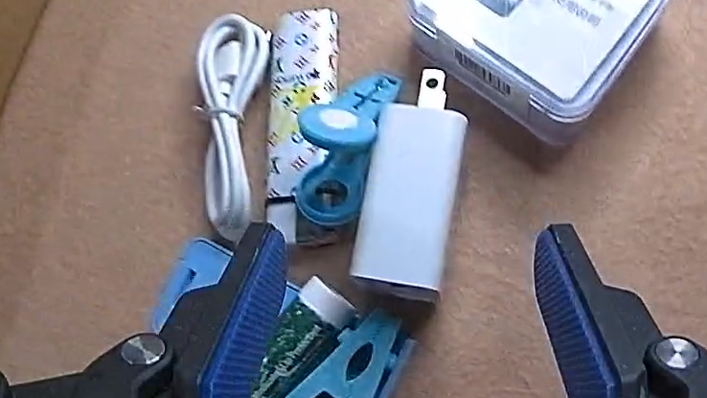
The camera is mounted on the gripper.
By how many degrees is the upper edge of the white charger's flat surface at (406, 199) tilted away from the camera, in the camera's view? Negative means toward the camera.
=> 14
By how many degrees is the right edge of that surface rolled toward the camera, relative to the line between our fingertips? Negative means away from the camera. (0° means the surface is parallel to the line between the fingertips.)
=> 5
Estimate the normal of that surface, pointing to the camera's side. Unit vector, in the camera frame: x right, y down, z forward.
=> x=-0.16, y=-0.25, z=-0.95
